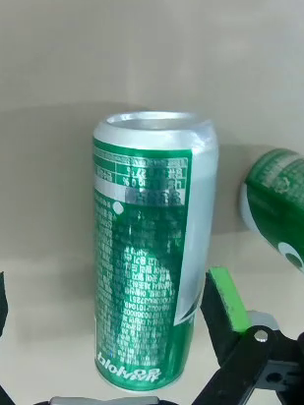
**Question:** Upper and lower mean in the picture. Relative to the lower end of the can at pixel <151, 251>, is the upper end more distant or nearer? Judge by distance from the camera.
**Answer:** Nearer.

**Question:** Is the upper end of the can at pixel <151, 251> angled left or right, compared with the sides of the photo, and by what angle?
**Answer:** 5 deg right.

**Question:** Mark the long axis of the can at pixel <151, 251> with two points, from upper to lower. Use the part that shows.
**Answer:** <159, 112> and <135, 390>

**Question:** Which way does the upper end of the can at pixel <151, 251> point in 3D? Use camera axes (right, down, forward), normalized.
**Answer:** x=0.05, y=-0.92, z=-0.39

